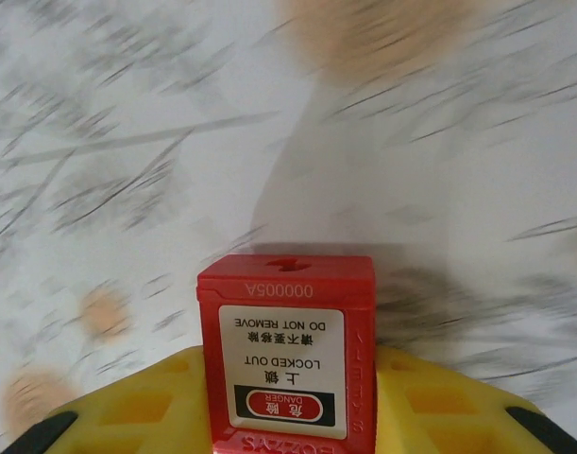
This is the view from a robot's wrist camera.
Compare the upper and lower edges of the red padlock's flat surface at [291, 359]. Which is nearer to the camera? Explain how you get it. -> Normal (right, down, forward): x=-0.23, y=0.17, z=-0.96
Result: upper
